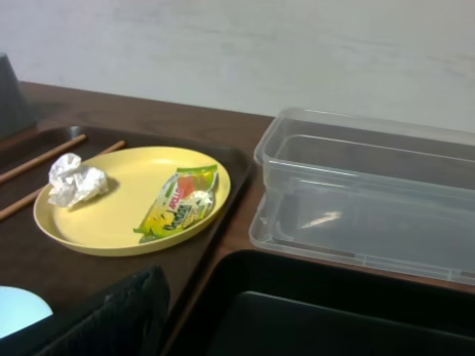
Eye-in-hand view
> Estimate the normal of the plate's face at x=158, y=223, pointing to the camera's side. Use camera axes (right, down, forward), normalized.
x=-0.10, y=-0.82, z=-0.56
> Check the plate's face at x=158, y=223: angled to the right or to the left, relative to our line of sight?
Left
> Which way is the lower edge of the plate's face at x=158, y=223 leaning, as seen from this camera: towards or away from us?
Towards
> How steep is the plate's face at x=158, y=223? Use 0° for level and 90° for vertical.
5 deg
